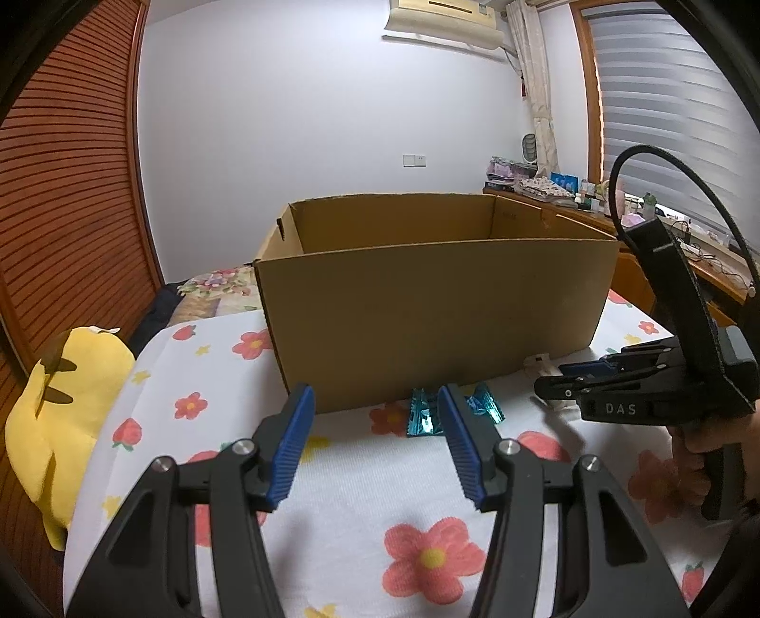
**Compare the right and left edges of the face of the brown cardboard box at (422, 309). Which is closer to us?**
left

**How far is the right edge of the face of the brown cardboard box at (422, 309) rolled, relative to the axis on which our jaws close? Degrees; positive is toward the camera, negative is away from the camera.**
-12

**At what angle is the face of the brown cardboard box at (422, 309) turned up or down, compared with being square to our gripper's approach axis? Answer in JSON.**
{"direction": "down", "degrees": 17}

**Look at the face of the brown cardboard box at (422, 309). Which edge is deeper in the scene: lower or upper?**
lower

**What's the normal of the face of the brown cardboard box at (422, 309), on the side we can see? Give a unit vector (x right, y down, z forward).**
x=0.23, y=0.51, z=-0.83

